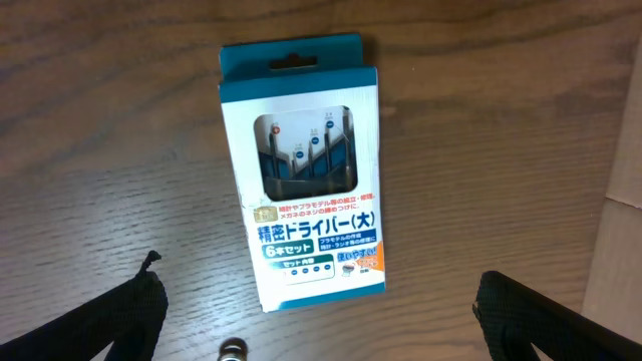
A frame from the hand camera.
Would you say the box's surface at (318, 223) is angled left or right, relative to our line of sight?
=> Right
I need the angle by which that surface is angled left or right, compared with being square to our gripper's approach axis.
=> 8° right
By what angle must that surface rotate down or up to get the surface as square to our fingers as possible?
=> Turn it 7° down
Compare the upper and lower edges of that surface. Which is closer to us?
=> Upper
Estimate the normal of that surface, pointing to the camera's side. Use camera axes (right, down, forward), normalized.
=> x=0.14, y=0.30, z=-0.95
